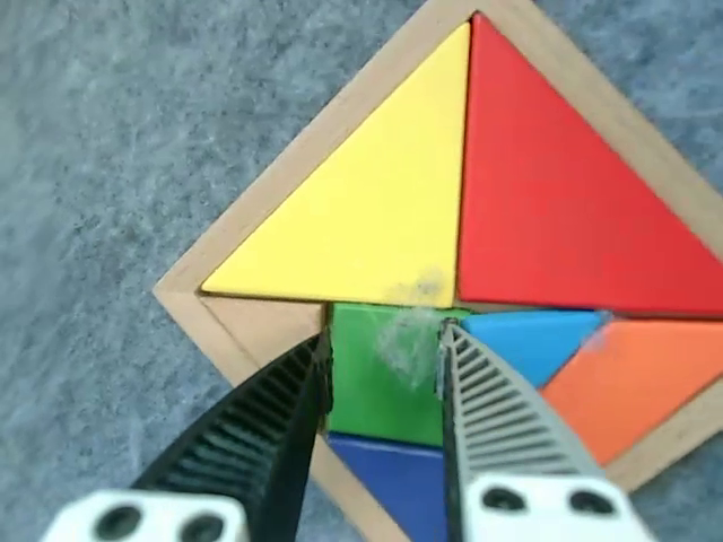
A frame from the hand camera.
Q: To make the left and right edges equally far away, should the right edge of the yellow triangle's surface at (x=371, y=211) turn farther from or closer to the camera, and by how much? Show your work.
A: Normal (right, down, forward): x=-0.21, y=0.08, z=-0.97
Result: Turn it 11 deg farther from the camera.
